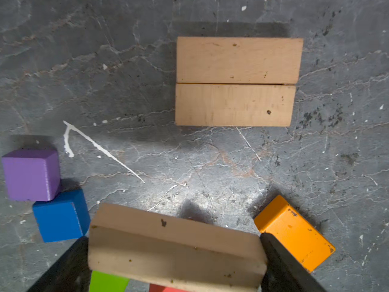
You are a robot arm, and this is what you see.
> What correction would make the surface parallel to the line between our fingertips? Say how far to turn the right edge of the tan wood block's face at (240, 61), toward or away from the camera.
turn it 1 degree toward the camera
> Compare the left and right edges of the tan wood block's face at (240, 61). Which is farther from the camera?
the right edge
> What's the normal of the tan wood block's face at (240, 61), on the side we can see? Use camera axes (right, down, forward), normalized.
(0.11, 0.30, -0.95)
